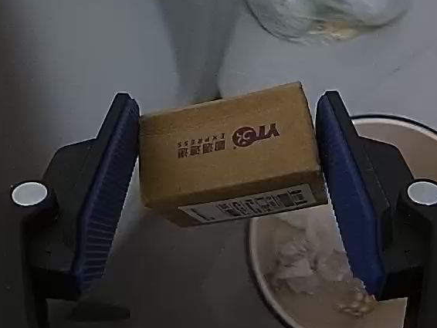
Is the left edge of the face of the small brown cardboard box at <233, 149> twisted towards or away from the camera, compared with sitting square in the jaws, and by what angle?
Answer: 19 degrees away from the camera.
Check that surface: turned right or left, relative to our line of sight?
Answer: Left.
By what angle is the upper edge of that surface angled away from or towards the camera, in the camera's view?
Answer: 15 degrees away from the camera.
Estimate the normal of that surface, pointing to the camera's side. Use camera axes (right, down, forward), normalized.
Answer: x=-0.32, y=-0.22, z=-0.92
